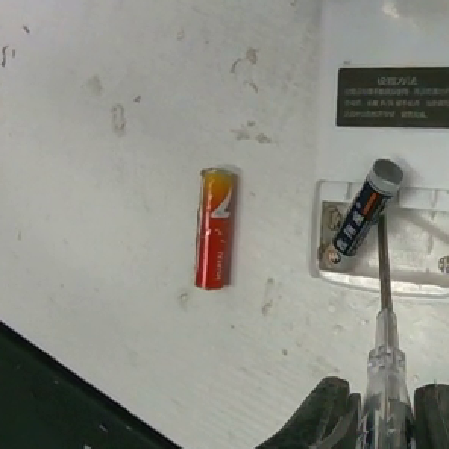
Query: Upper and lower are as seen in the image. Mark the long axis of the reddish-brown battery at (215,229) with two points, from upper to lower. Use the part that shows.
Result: (220,169) and (210,288)
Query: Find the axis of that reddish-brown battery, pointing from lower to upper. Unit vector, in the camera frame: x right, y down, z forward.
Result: (0.10, -0.99, -0.10)
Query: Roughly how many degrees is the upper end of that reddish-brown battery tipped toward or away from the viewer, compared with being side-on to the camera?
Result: toward by 6°
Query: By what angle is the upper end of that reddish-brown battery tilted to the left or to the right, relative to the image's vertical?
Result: right by 5°
